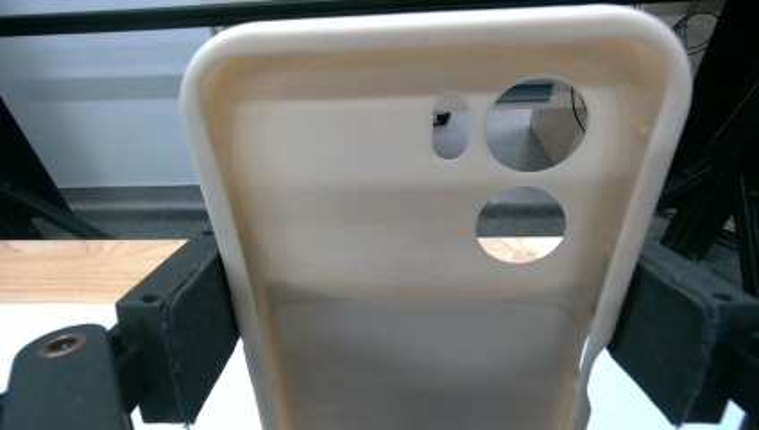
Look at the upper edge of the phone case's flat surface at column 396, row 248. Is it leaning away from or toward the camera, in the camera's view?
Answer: toward
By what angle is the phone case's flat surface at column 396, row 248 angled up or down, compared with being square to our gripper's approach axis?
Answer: down by 8 degrees
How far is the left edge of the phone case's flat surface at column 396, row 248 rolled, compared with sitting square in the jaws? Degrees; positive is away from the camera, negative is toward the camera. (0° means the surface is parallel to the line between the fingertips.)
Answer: 3
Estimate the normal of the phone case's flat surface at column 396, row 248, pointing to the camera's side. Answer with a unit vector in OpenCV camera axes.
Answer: [-0.05, 0.42, -0.91]
